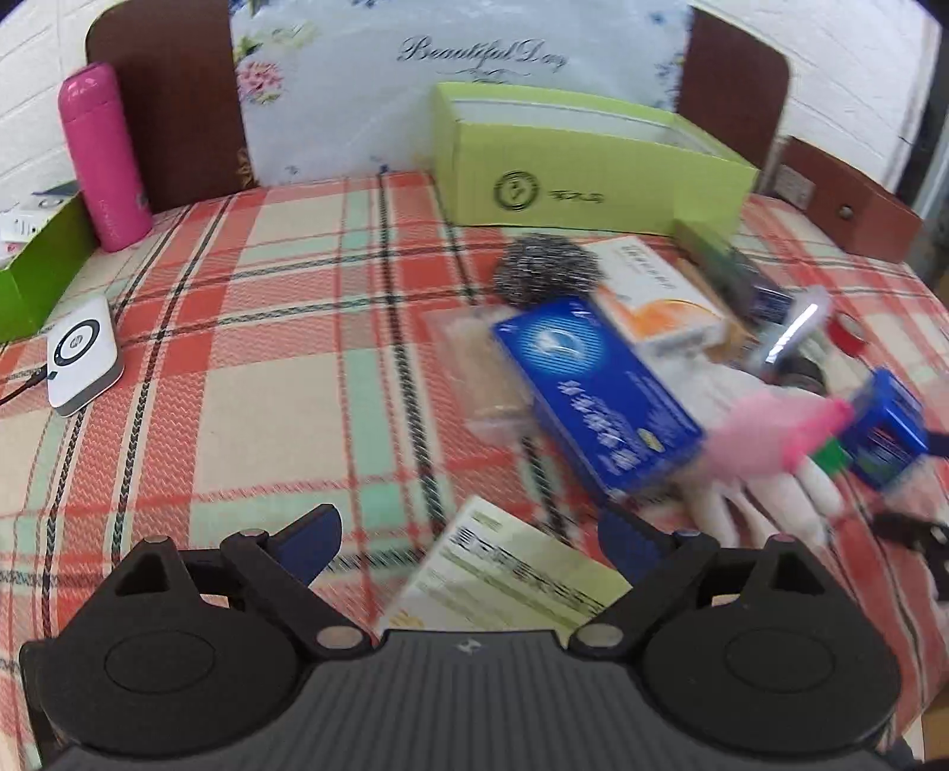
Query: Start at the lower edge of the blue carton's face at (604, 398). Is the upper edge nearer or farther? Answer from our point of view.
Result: Farther.
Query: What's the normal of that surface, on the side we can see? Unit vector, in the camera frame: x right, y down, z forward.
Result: [-0.10, -0.62, -0.78]
